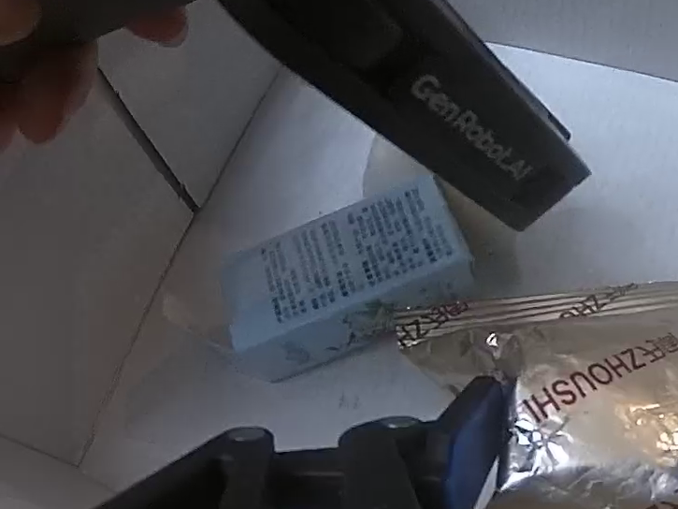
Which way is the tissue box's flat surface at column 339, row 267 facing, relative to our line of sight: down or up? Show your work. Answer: Normal (right, down, forward): x=-0.30, y=-0.41, z=-0.86
Result: Up
